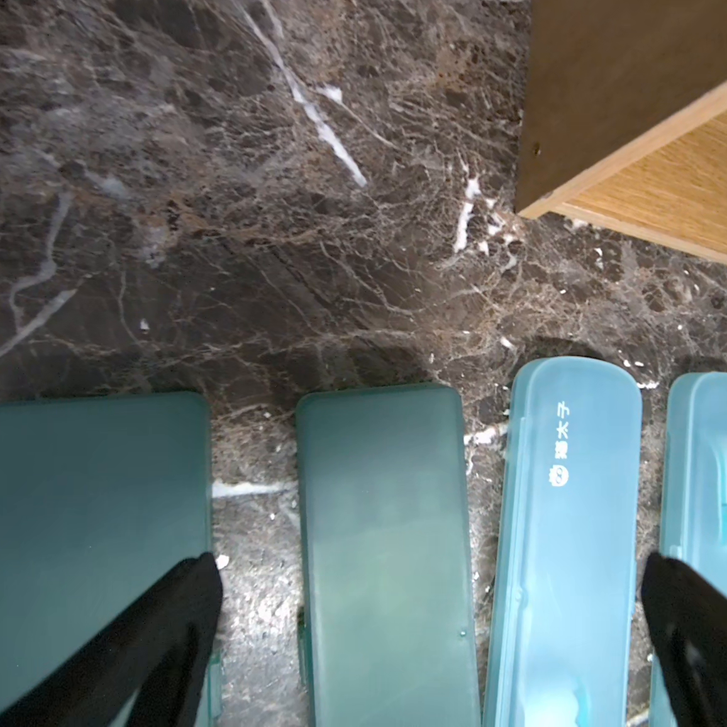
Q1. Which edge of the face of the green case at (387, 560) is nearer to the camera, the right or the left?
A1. Left

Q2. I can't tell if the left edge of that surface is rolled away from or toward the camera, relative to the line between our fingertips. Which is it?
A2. Toward

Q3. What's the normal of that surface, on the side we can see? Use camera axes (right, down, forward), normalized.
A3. [0.16, -0.03, -0.99]

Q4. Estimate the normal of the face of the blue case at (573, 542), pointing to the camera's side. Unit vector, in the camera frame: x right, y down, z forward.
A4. [0.18, -0.03, -0.98]

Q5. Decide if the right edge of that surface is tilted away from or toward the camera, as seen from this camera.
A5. Away

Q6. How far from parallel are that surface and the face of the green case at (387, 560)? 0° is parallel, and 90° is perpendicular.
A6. 1 degree

